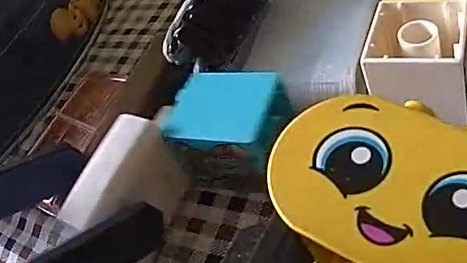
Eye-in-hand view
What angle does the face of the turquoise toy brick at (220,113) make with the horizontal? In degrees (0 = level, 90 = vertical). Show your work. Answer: Normal (right, down, forward): x=-0.40, y=-0.58, z=-0.71
Up: x=-0.39, y=-0.62, z=-0.68
Result: 3 deg
